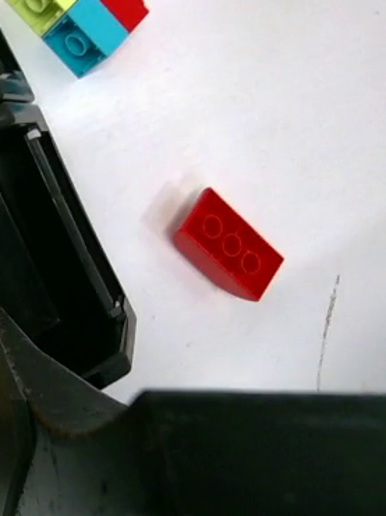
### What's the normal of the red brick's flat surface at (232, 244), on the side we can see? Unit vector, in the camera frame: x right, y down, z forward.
[0.60, -0.03, -0.80]

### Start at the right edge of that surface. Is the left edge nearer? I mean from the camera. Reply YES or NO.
YES

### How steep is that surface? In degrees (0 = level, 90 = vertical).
2°.

